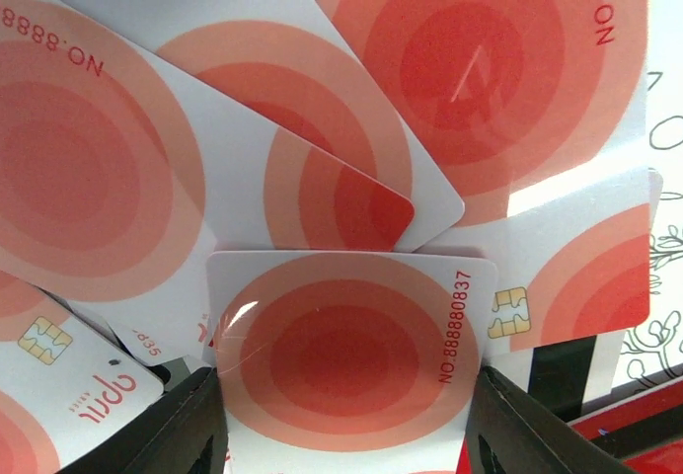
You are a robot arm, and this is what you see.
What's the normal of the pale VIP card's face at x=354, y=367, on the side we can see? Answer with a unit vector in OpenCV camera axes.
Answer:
x=-0.01, y=0.42, z=-0.91
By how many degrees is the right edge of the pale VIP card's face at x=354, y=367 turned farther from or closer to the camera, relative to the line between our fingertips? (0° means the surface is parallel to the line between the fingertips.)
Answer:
0°.
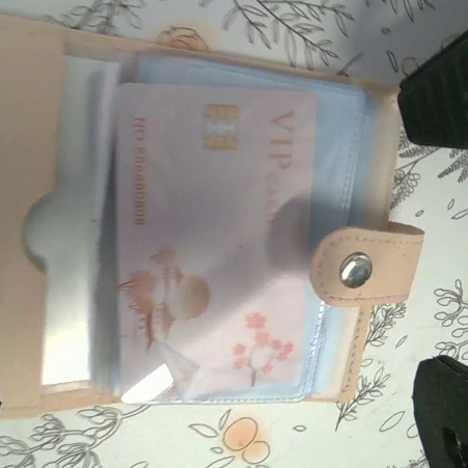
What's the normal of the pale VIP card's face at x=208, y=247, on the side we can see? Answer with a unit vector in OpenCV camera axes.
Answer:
x=0.30, y=0.21, z=-0.93
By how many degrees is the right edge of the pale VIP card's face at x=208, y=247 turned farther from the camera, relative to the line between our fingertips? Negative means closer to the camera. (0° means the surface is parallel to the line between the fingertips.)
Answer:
14
